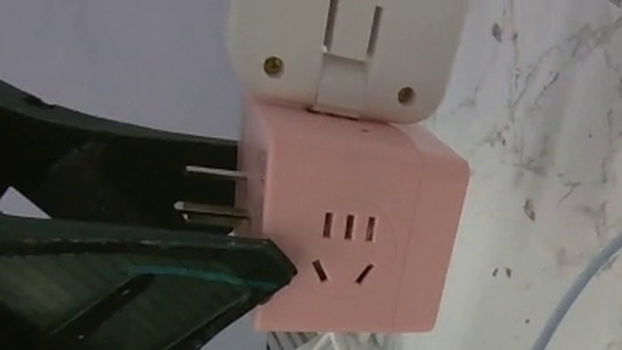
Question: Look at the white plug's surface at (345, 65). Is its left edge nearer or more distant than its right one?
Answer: nearer

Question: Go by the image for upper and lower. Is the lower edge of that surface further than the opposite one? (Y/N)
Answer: Y

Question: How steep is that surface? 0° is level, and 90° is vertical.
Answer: 80°

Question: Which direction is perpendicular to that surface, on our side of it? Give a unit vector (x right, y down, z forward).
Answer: [0.11, 0.41, -0.90]

